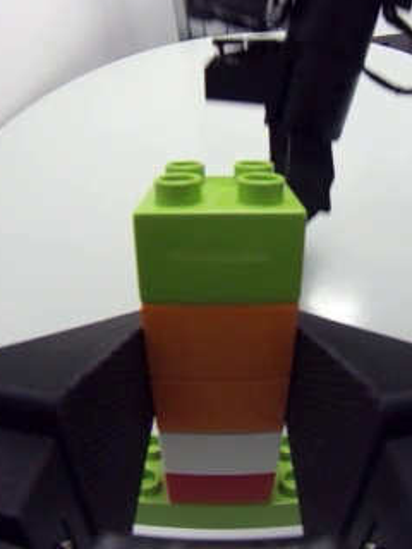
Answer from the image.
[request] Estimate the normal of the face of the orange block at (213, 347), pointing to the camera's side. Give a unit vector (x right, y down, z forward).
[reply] [-0.04, 0.44, -0.90]
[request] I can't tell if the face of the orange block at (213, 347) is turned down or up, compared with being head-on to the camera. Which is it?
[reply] Down.
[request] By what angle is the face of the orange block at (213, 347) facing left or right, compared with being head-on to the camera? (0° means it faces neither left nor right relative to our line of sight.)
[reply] 1° left.
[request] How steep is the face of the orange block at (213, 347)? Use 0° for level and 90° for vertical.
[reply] 63°.
